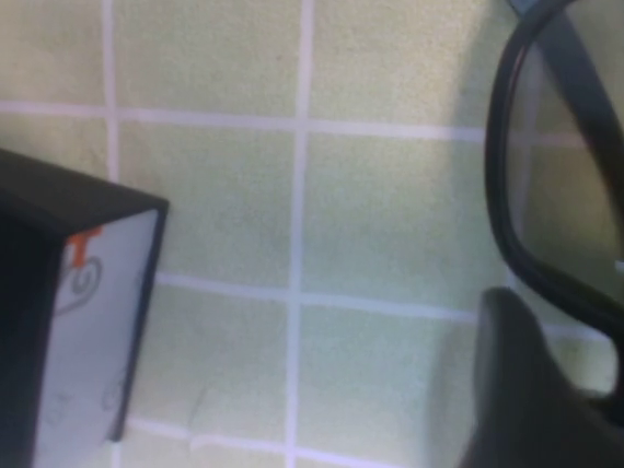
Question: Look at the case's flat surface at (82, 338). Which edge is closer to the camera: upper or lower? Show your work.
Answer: Normal (right, down, forward): (0.90, 0.34, -0.28)
Result: Upper.

